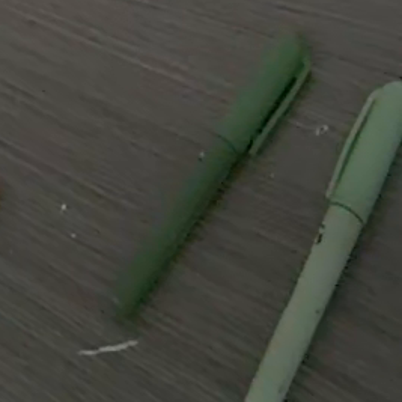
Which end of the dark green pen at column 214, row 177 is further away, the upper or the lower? upper
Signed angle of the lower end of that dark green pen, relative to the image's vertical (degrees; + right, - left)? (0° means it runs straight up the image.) -35
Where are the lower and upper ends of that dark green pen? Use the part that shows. column 117, row 317 and column 308, row 41
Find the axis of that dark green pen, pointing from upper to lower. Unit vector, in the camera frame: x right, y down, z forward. x=-0.60, y=0.75, z=-0.28
